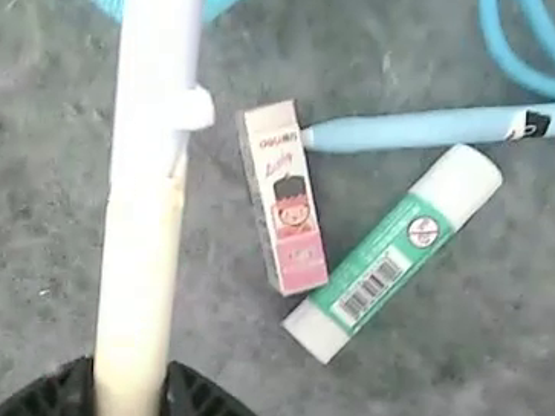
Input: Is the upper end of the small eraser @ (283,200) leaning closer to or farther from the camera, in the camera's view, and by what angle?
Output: 7° closer to the camera
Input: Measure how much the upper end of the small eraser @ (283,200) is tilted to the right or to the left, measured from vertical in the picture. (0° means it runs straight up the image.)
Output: 11° to the left
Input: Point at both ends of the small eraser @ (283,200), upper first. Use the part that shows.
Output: (266,106) and (301,293)
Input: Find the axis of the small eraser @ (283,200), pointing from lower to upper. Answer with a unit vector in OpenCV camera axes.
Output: [-0.19, -0.97, -0.12]
